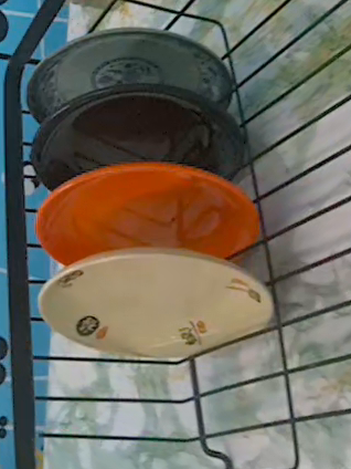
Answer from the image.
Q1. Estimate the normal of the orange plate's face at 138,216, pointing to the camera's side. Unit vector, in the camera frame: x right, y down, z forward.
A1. (0.05, 0.79, -0.61)

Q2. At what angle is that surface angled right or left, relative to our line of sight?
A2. Right by 2°.

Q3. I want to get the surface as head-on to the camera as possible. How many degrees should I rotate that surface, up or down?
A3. Turn it up by 51°.

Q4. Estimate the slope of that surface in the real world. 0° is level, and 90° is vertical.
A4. 77°.

